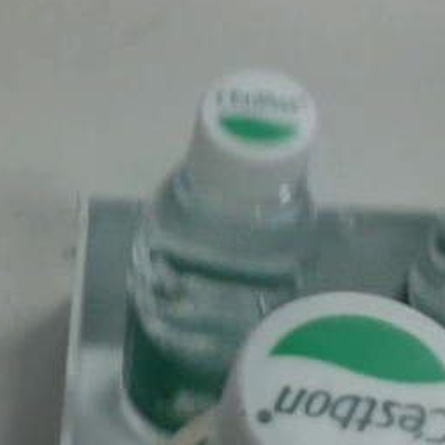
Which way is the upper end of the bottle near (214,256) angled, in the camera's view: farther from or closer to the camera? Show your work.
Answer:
Ends: upper (284,75); lower (148,427)
Axis, lower to upper (right, down, forward): x=0.26, y=-0.69, z=-0.67
Result: closer
